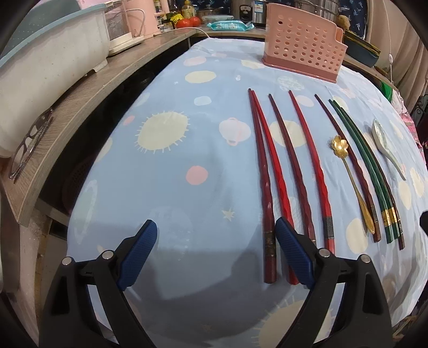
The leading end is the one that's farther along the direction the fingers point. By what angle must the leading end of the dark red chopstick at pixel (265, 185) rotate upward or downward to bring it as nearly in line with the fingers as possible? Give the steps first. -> Ends: upper (249, 88); lower (269, 283)
Axis, lower to upper (right, down, forward): x=0.05, y=-0.86, z=0.51
Fingers: x=-0.01, y=-0.27, z=0.96
Result: turn it down by 44 deg
